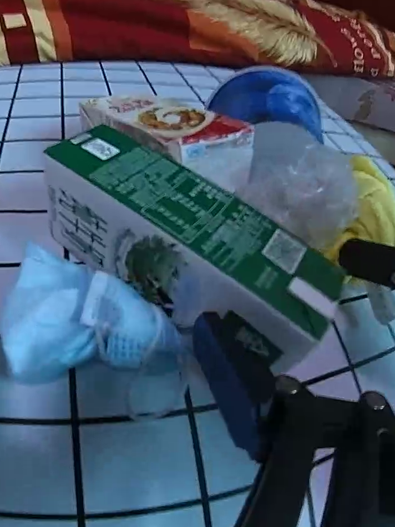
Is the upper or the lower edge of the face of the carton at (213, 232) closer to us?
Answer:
lower
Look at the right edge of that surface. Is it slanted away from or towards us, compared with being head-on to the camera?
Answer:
away
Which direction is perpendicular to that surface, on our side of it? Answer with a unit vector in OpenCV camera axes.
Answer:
[0.26, -0.60, -0.75]
